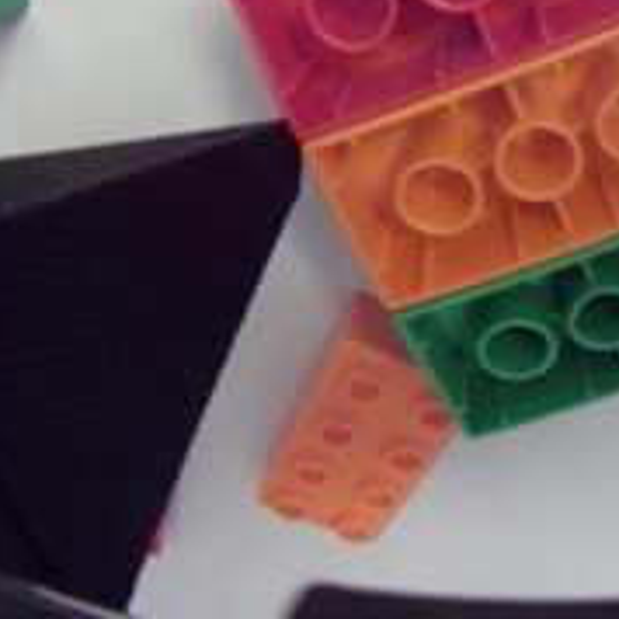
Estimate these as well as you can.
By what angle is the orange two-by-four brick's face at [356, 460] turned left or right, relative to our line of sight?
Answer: 8° left
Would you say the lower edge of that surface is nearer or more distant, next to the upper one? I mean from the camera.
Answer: more distant
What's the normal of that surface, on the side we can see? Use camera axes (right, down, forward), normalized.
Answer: [-0.16, 0.57, -0.80]
